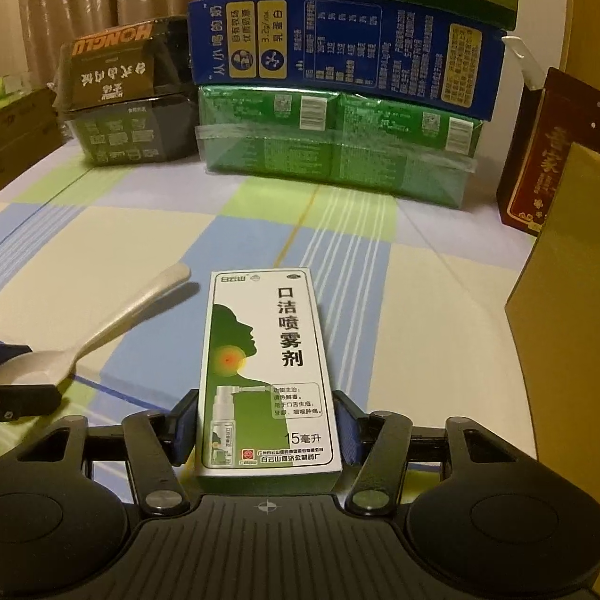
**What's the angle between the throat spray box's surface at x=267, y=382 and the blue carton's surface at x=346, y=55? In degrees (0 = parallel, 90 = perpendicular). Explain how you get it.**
Normal (right, down, forward): (0.06, -0.71, -0.71)
Other normal: (-0.23, 0.68, -0.70)
Result: 90°

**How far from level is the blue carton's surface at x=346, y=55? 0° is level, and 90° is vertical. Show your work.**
Normal (right, down, forward): (-0.23, 0.68, -0.70)
Up: (0.05, -0.69, -0.72)
Result: 89°

